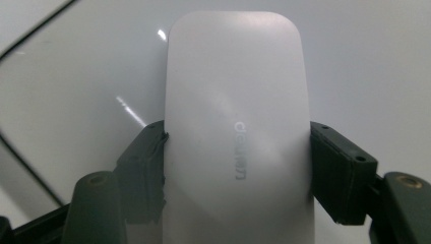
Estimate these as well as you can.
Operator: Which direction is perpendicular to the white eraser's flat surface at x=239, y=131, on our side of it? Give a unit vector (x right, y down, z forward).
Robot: (0.02, -0.17, -0.98)
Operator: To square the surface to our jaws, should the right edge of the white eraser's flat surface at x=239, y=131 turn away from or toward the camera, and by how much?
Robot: Turn it toward the camera by 1°
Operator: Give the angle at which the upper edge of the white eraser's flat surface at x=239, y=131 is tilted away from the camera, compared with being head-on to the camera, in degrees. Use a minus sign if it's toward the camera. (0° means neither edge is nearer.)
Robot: 7
